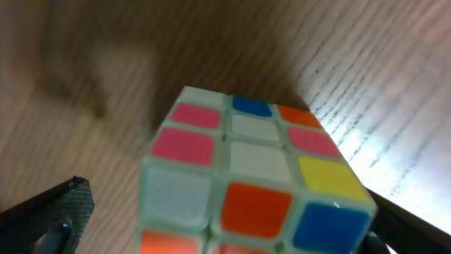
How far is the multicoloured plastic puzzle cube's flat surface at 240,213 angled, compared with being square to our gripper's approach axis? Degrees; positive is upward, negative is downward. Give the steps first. Normal (right, down, forward): [-0.01, 0.38, -0.92]
Fingers: [-0.03, -0.49, 0.87]
Result: 7
